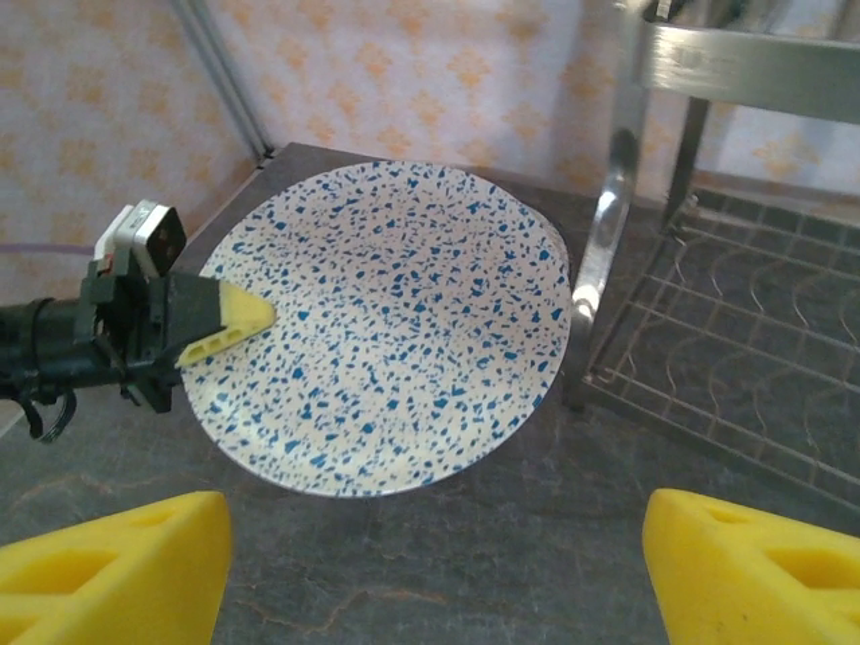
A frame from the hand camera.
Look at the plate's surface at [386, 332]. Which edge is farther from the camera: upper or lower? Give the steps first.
Normal (right, down, forward): [-0.10, -0.52, -0.85]
Result: Upper
